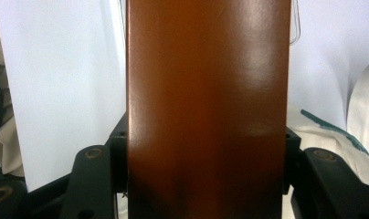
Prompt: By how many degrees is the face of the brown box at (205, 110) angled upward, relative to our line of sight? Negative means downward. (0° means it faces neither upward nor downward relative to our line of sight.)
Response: -6

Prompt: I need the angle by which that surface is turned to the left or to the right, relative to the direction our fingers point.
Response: to the left by 1°

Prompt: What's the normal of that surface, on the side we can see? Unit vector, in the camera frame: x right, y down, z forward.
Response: [0.03, 0.10, -0.99]

